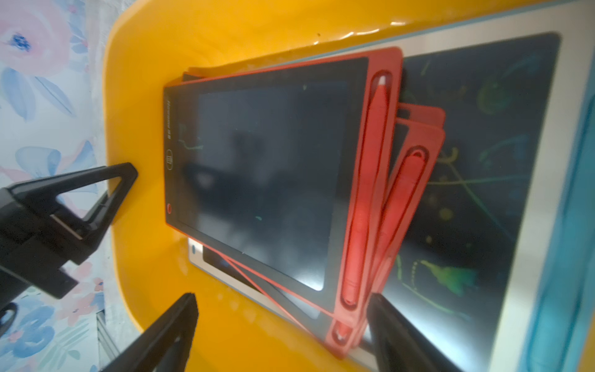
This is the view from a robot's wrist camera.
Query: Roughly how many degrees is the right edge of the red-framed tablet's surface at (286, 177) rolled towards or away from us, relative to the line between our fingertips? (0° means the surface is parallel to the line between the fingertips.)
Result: towards us by 34°
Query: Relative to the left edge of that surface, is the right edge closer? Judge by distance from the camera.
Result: yes
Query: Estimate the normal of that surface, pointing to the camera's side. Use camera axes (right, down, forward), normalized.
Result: (-0.51, 0.09, -0.85)
